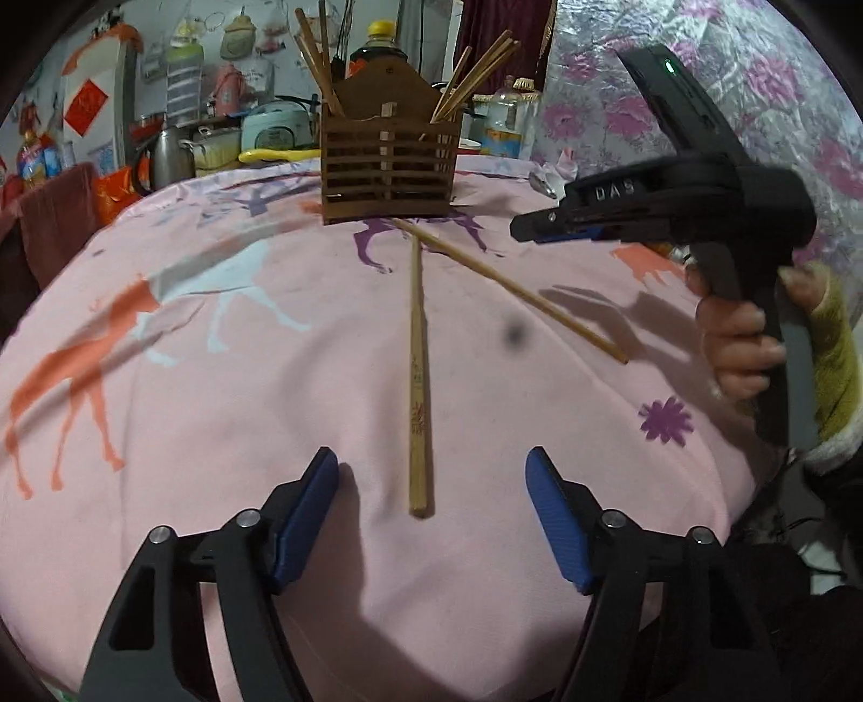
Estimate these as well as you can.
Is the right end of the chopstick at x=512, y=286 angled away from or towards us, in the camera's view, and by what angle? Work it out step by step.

Ends: right x=627, y=363; left x=390, y=220
Axis, left to right (right, down, forward): x=0.64, y=0.55, z=-0.53
Result: 33 degrees towards us.

